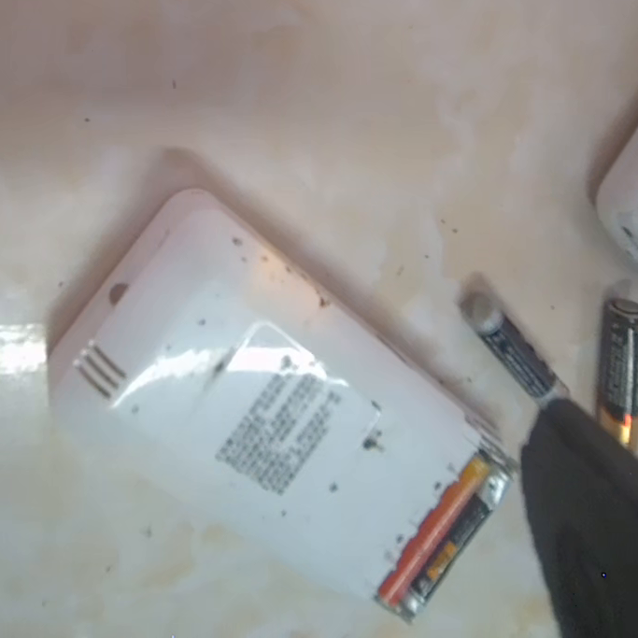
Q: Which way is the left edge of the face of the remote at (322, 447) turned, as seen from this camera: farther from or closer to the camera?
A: closer
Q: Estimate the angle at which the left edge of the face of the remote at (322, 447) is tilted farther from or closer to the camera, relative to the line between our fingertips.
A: 13° closer
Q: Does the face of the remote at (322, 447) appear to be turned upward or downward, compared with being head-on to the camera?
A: down
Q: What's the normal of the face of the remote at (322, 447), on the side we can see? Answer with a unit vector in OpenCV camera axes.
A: [0.36, 0.45, -0.82]
